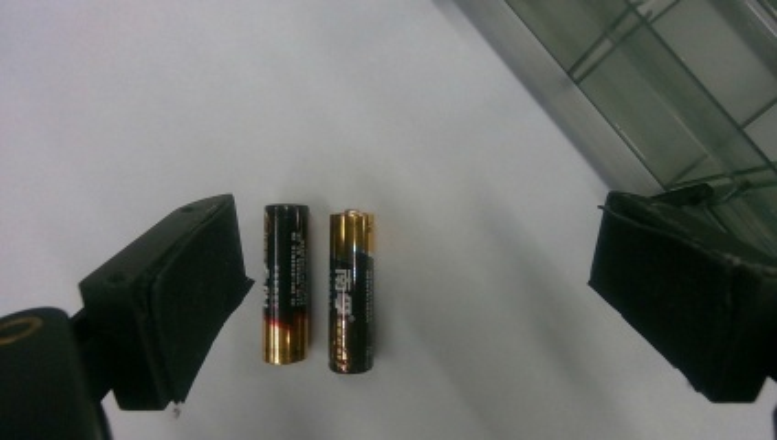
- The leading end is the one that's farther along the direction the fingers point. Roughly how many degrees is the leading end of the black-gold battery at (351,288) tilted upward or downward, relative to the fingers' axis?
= upward by 69°
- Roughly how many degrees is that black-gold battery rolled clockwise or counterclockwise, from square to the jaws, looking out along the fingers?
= counterclockwise by 3°
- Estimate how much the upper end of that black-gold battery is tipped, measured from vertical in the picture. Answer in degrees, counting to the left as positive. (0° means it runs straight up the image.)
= 2
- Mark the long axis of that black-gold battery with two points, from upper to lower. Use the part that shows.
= (348,209) and (354,372)
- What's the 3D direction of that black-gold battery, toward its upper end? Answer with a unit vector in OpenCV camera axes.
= x=-0.04, y=-1.00, z=0.05
